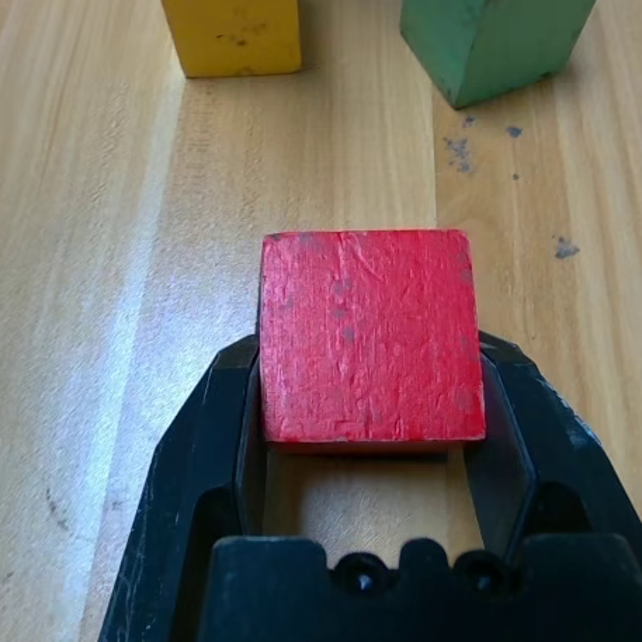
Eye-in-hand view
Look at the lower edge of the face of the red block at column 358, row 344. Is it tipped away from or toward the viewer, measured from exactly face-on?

Toward the viewer

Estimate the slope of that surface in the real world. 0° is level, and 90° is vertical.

11°

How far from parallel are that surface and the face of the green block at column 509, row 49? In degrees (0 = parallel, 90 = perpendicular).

80°

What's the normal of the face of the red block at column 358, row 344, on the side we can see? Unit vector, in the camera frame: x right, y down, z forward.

[-0.02, -0.24, -0.97]

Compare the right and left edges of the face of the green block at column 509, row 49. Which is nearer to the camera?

The left edge

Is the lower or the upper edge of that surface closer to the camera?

The upper edge

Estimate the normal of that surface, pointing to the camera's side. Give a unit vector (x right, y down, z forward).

[0.39, 0.83, -0.39]

